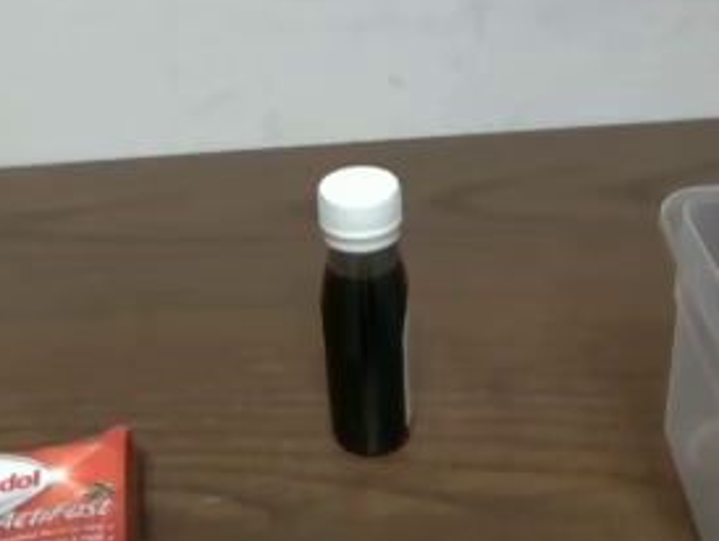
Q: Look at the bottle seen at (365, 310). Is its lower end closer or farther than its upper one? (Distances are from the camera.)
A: Farther
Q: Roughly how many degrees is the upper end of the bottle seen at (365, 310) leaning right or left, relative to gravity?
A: Left by 1 degree
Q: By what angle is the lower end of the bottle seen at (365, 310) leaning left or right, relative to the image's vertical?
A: Right by 5 degrees
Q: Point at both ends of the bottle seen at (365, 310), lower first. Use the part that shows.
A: (376, 455) and (353, 167)
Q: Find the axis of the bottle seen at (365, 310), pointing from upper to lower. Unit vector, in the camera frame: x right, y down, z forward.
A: (0.07, 0.89, 0.44)
